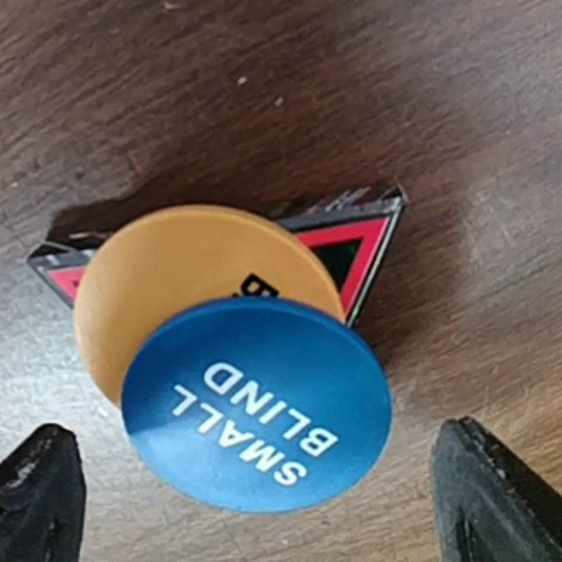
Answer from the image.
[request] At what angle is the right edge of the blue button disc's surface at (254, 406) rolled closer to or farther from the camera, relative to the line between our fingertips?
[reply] Closer to the camera by 4 degrees.
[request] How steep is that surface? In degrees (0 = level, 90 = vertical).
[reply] 4 degrees.
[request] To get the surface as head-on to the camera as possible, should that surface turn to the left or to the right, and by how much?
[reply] Turn it to the right by 4 degrees.
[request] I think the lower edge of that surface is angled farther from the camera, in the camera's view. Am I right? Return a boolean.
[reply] True
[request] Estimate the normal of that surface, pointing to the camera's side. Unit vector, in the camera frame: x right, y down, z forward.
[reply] x=-0.02, y=0.37, z=-0.93
